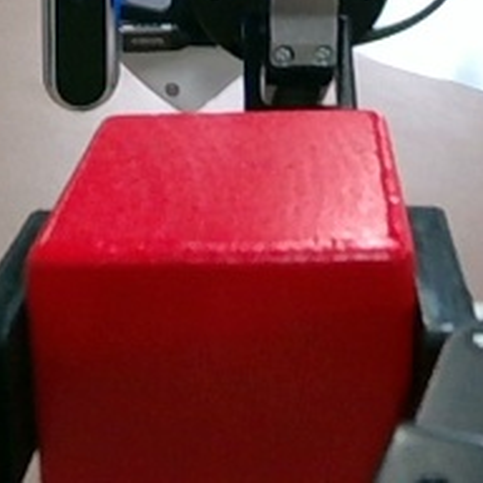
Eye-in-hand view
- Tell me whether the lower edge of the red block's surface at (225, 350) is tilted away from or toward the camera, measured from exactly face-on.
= Away
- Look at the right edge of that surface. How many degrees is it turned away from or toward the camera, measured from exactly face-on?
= 6° toward
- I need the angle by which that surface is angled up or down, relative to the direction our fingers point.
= 1° down
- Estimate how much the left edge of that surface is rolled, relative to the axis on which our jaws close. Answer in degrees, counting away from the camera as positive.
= 1
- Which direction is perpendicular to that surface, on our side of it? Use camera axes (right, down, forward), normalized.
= (-0.07, 0.44, -0.90)
